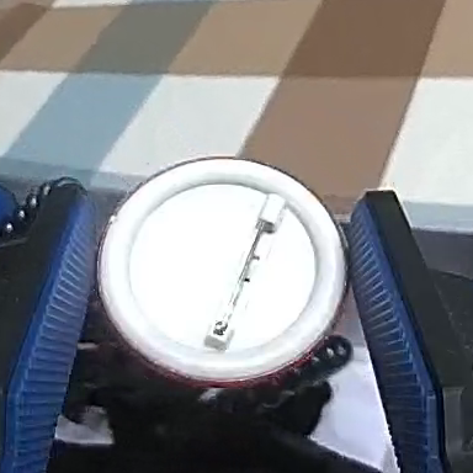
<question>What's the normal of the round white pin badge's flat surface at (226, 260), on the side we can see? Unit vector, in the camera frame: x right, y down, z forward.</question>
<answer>x=0.05, y=-0.32, z=-0.95</answer>
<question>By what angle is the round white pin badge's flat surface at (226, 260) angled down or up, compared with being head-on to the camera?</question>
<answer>Up by 17 degrees</answer>
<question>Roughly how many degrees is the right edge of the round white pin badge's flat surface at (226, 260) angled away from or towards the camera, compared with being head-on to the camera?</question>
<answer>Away from the camera by 2 degrees</answer>
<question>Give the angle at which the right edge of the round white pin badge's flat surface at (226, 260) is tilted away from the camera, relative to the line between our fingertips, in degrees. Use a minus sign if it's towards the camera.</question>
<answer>2</answer>
